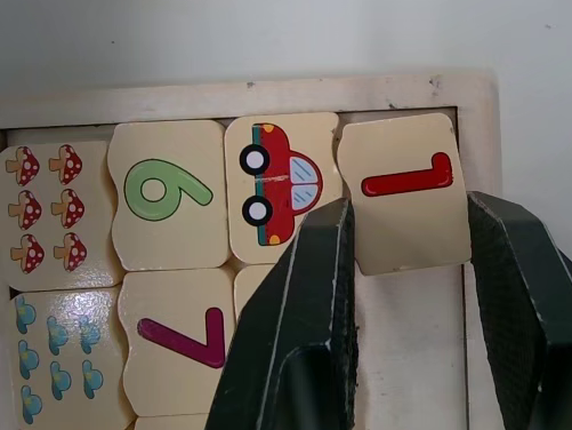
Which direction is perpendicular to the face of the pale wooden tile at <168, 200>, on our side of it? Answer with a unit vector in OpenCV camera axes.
(-0.18, 0.09, -0.98)
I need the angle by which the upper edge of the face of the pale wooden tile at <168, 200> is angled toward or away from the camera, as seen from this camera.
3 degrees toward
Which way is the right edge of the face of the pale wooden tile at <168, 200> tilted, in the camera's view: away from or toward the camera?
toward
